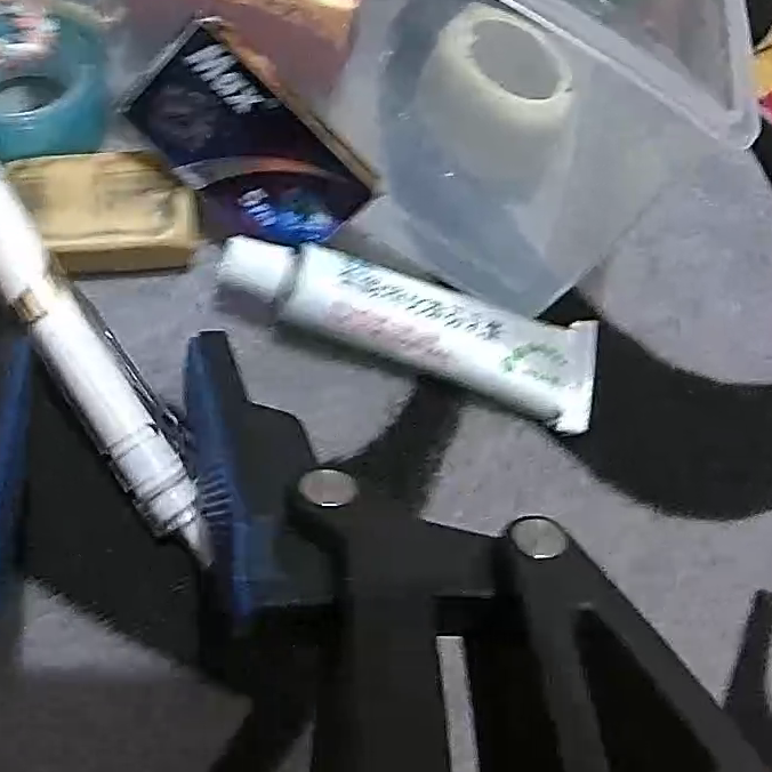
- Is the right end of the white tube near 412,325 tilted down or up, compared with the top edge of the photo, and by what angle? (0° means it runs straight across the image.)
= 21° down.
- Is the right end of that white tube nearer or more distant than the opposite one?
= More distant.
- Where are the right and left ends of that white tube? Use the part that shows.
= 601,395 and 220,252
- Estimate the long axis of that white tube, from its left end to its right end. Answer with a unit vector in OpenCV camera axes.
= [0.88, 0.32, 0.35]
